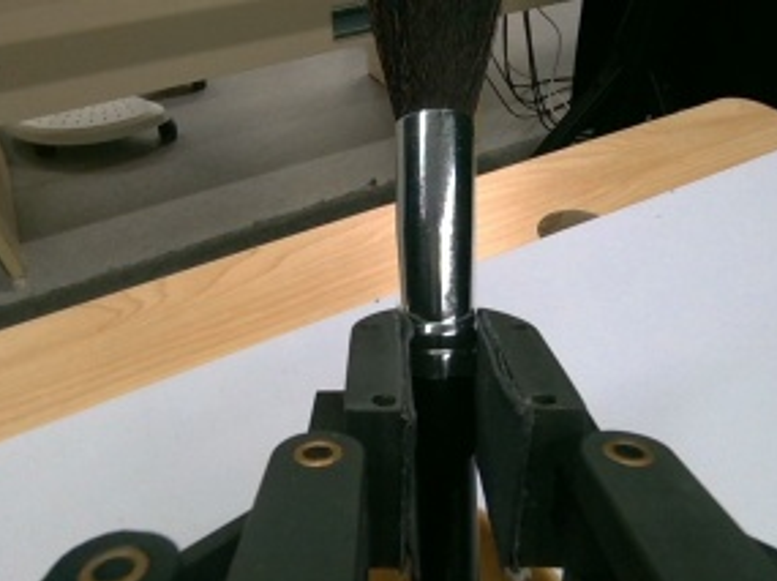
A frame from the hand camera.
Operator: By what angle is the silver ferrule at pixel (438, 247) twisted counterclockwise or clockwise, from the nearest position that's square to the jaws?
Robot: 2° counterclockwise.
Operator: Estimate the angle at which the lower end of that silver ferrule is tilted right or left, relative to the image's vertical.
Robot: 2° right.
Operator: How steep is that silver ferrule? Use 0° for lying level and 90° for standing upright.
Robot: 45°.
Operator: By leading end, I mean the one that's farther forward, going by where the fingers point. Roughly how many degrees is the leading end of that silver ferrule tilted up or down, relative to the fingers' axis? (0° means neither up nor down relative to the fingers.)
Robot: 73° up.
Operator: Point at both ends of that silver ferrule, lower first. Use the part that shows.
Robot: (442, 377) and (433, 109)
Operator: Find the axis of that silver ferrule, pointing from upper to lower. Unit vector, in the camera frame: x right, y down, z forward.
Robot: (0.04, 1.00, -0.05)
